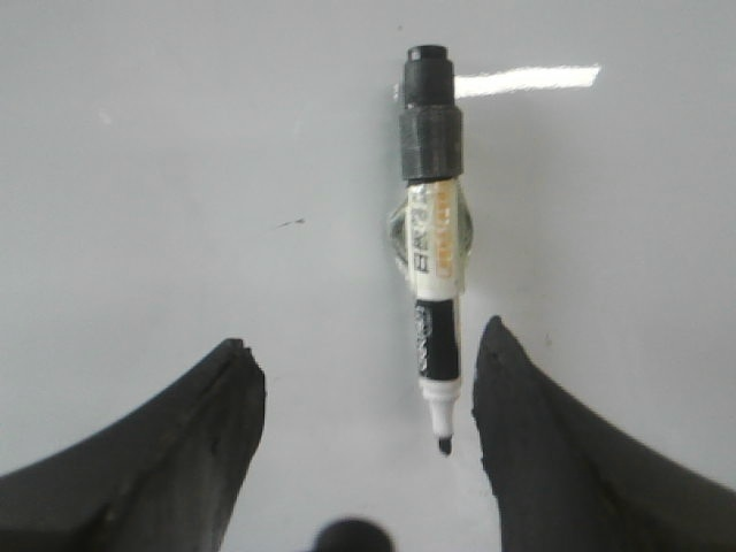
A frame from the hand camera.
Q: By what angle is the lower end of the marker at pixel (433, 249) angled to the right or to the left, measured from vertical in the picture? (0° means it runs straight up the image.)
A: to the right by 3°
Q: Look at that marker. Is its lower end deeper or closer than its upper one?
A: deeper
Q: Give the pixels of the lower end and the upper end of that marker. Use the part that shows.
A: (443, 453) and (424, 45)
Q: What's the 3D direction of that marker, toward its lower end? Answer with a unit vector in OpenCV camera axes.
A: (0.07, 0.97, 0.22)
